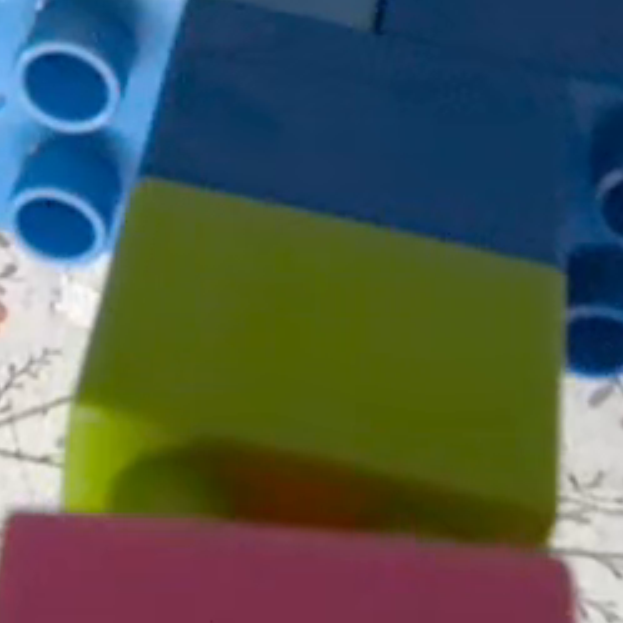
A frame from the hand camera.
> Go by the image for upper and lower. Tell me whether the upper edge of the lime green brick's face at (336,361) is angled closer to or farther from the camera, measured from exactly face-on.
Farther from the camera
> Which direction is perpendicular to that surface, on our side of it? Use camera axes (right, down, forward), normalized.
[0.16, -0.60, -0.79]
